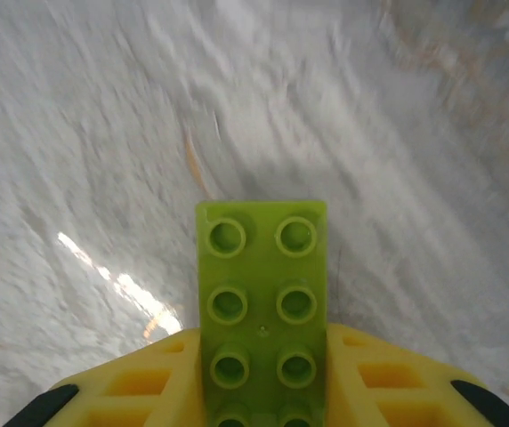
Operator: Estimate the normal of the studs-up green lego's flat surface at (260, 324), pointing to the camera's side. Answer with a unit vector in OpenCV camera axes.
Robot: (-0.02, 0.07, -1.00)
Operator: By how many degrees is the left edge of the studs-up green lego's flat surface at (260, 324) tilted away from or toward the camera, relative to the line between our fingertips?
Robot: 0°
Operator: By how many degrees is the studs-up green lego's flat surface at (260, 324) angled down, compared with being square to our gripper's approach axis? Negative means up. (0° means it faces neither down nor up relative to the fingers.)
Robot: -21
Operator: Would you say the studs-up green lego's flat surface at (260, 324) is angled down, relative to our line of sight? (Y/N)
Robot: Y
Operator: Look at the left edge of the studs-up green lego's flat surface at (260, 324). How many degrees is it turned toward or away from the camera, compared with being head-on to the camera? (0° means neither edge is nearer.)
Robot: 0°
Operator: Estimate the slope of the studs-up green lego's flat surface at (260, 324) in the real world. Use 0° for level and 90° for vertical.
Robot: 1°
